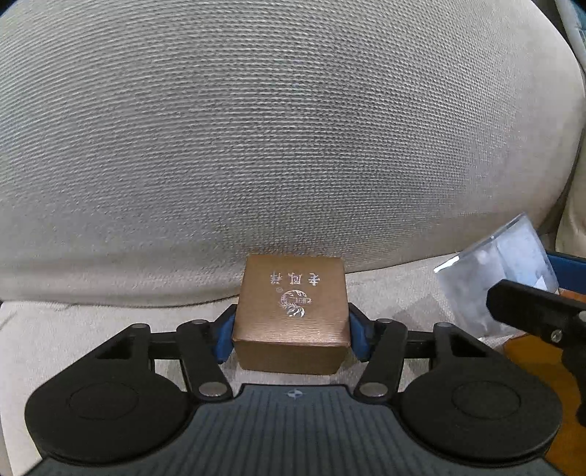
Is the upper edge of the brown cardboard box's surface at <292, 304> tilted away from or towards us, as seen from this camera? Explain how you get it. Normal (right, down, forward): [0.03, -0.68, -0.73]
Result: away
